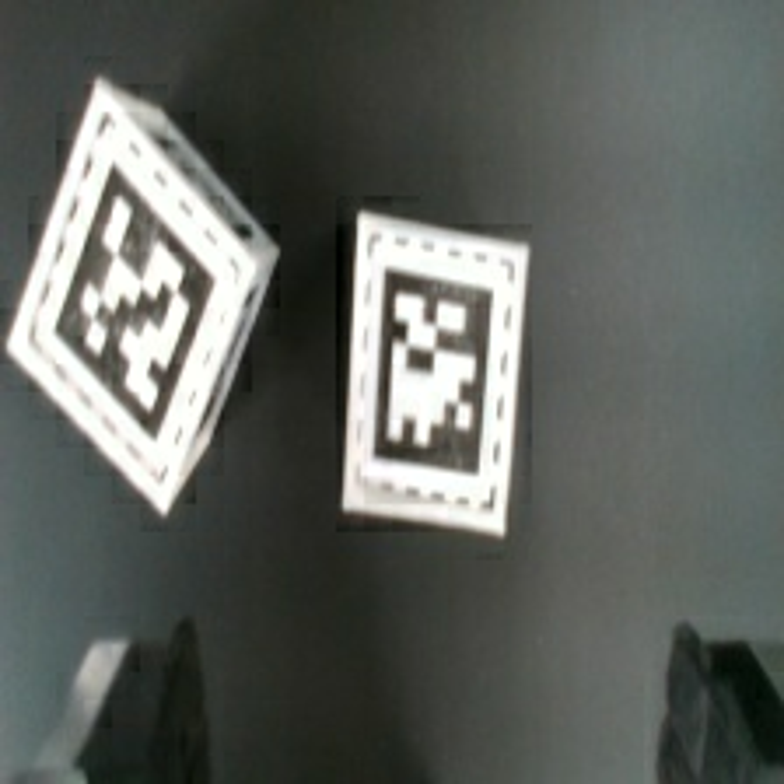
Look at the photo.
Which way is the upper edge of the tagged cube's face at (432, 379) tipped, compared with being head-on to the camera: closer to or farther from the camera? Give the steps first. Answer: Normal (right, down, forward): x=0.06, y=0.16, z=-0.99
Result: closer to the camera
